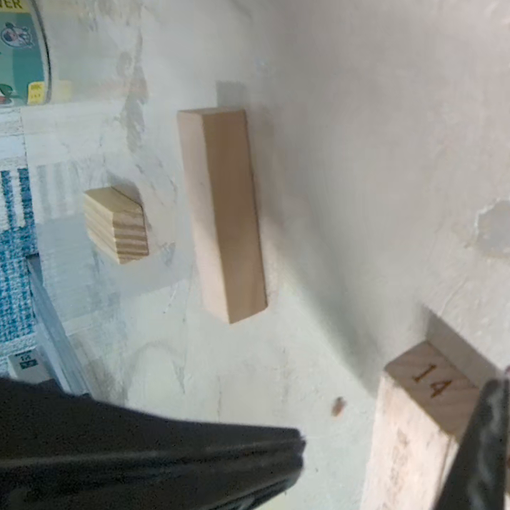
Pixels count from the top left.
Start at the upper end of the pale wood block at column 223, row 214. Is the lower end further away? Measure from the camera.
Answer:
yes
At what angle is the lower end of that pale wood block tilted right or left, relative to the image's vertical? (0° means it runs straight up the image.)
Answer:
right by 8 degrees
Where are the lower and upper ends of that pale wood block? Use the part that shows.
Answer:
column 238, row 321 and column 207, row 108
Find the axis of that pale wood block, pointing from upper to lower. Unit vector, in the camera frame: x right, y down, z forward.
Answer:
[0.17, 0.93, 0.31]
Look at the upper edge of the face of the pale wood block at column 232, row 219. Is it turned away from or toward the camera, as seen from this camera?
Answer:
toward
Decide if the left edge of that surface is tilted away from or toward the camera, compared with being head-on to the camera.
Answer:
toward
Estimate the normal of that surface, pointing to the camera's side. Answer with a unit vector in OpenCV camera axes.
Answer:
[0.40, 0.24, -0.88]
